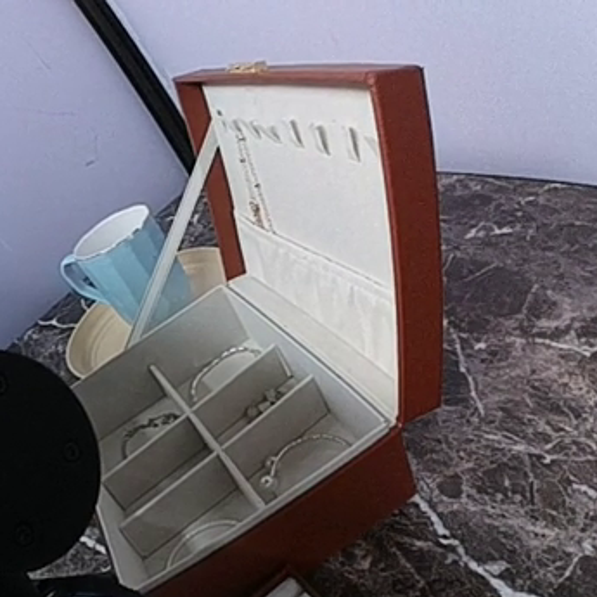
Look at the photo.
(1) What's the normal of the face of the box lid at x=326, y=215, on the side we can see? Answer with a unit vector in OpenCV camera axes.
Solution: (-0.86, 0.32, -0.41)
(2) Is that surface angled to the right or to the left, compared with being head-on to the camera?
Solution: to the left
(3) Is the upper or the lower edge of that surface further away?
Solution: the lower edge
